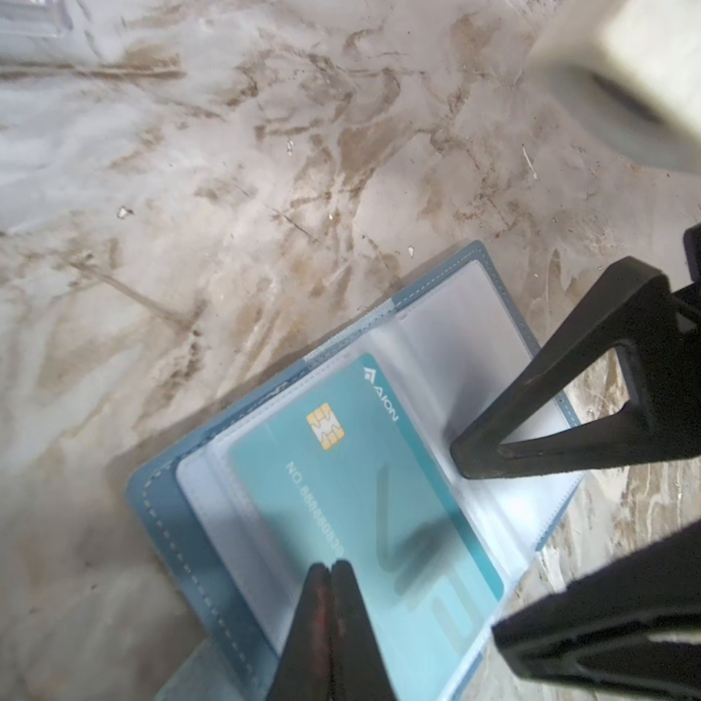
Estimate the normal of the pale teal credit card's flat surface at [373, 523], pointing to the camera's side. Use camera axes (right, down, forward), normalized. x=0.51, y=-0.26, z=-0.82
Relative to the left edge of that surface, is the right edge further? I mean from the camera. yes
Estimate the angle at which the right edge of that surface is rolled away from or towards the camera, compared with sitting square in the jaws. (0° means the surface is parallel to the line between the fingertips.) 28° away from the camera
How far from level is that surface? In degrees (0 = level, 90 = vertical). 1°
